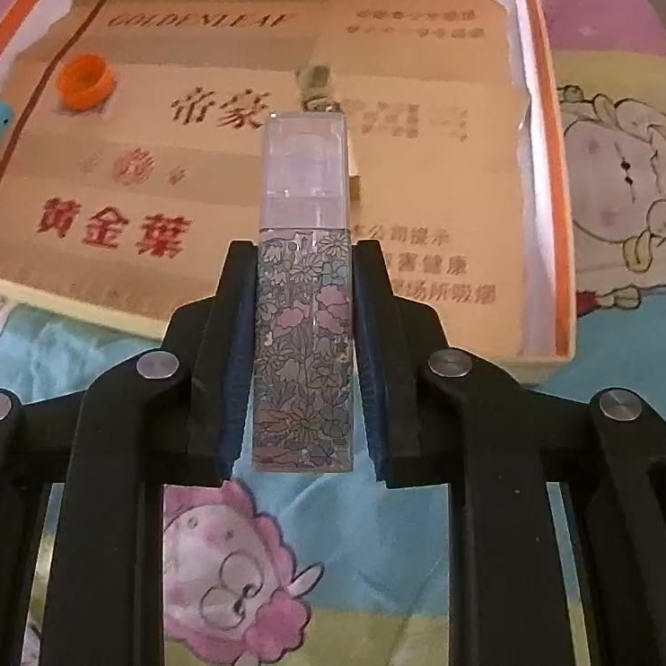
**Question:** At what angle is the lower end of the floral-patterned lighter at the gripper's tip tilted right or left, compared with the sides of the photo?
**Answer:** 0 deg

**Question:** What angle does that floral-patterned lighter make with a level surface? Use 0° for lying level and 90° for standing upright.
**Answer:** 9 deg

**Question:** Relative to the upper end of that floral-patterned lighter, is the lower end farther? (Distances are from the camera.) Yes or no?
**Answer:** no

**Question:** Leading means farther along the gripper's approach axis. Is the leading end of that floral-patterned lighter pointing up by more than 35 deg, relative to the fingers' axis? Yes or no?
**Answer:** yes

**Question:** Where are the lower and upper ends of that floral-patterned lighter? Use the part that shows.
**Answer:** (305, 475) and (304, 110)

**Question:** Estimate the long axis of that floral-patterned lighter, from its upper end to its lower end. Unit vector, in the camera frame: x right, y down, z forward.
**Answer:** x=0.02, y=0.99, z=-0.15

